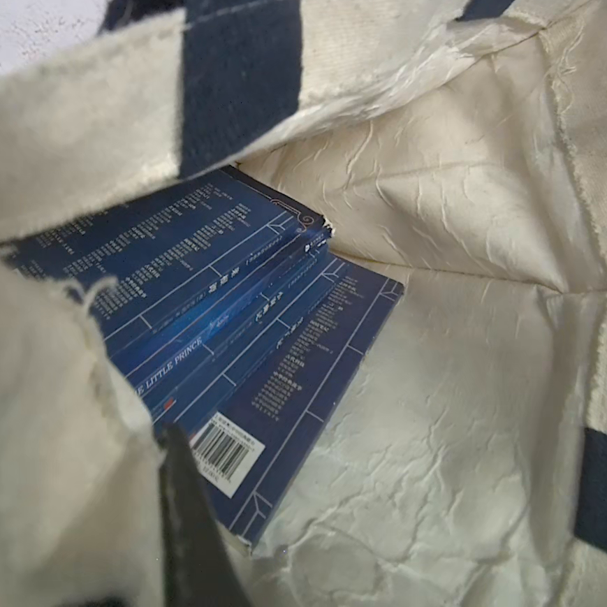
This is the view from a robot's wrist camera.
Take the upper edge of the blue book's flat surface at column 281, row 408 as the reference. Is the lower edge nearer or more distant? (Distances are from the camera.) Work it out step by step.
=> Normal (right, down, forward): x=0.33, y=-0.60, z=-0.73
Result: nearer
